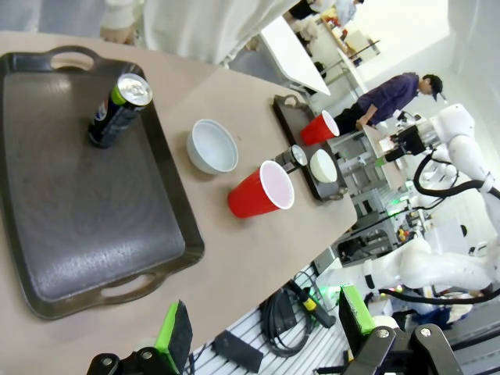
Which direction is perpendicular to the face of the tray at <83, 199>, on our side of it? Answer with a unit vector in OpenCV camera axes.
x=0.72, y=-0.38, z=-0.58

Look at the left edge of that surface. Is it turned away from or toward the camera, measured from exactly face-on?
toward the camera

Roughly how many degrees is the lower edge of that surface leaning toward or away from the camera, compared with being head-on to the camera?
toward the camera by 21°

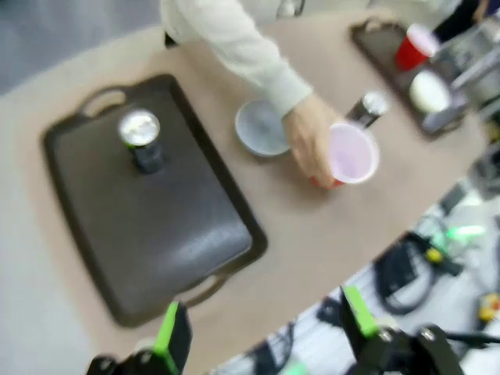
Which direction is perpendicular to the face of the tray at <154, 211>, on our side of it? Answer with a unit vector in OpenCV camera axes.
x=0.20, y=-0.27, z=-0.94

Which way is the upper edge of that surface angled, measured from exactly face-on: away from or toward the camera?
away from the camera

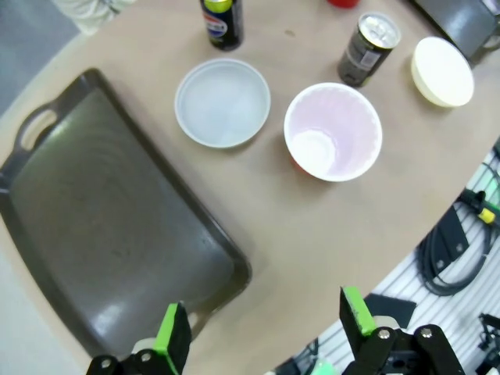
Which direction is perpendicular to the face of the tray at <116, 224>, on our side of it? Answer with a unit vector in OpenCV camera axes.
x=0.00, y=-0.08, z=-1.00

